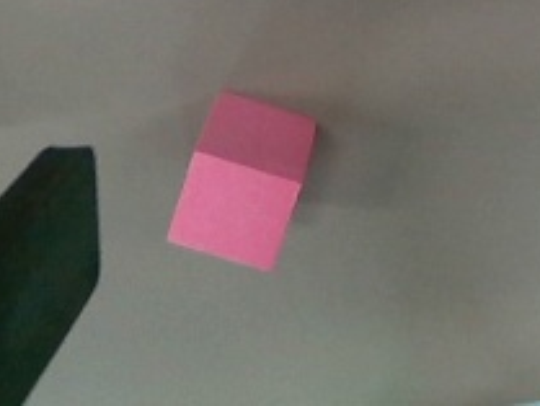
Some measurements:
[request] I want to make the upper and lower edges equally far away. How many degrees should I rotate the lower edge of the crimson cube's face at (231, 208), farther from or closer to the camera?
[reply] turn it 35° closer to the camera
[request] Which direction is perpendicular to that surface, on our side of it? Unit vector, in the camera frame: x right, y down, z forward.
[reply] x=-0.17, y=0.56, z=-0.81
